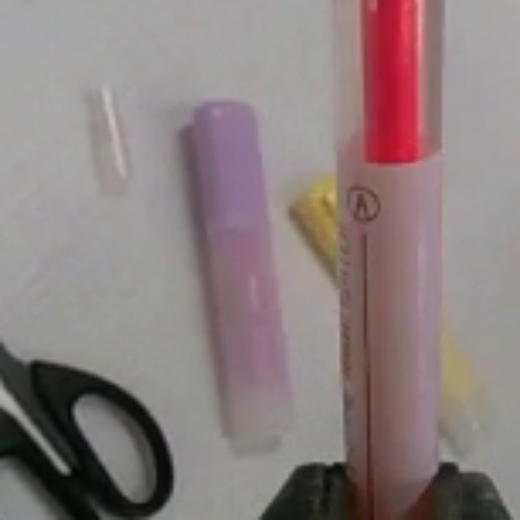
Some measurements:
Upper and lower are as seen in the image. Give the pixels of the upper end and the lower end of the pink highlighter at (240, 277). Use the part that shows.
(216, 100) and (264, 450)
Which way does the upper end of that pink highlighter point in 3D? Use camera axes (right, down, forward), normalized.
(-0.13, -0.99, 0.08)
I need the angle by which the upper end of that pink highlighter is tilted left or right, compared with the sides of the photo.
8 deg left
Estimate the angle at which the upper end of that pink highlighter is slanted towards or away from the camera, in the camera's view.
4 deg away
